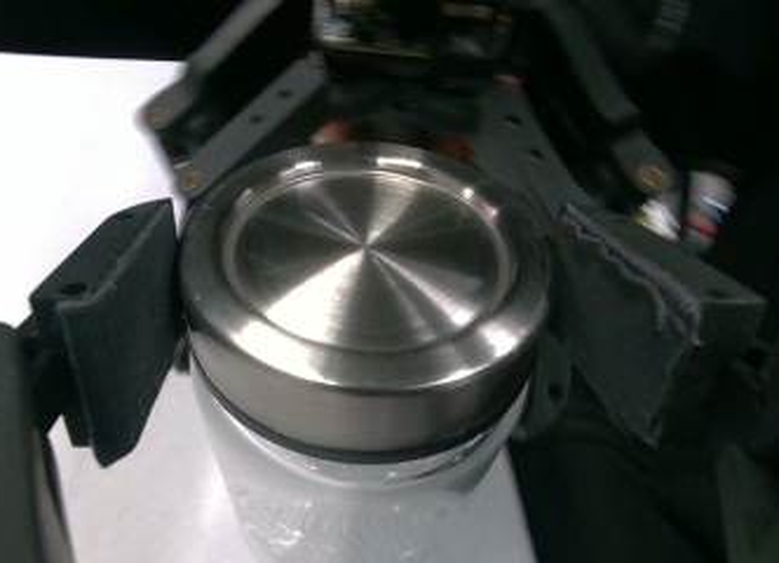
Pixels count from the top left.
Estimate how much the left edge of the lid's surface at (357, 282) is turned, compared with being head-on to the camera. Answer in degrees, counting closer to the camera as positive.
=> 3
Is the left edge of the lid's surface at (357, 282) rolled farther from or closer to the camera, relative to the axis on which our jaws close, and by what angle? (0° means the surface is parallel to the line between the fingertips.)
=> 0°
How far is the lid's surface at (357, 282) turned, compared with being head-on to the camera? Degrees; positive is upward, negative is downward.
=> 38
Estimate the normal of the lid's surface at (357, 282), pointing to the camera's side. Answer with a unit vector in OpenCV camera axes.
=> [0.08, -0.62, -0.78]
